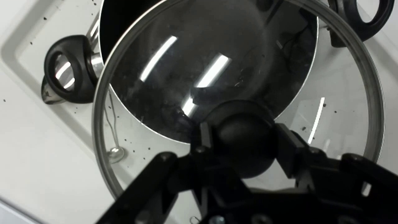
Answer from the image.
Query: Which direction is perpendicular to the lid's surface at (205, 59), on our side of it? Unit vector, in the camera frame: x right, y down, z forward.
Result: x=0.01, y=0.23, z=-0.97
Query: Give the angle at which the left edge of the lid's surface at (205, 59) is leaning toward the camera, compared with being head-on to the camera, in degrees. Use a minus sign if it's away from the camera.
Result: 2
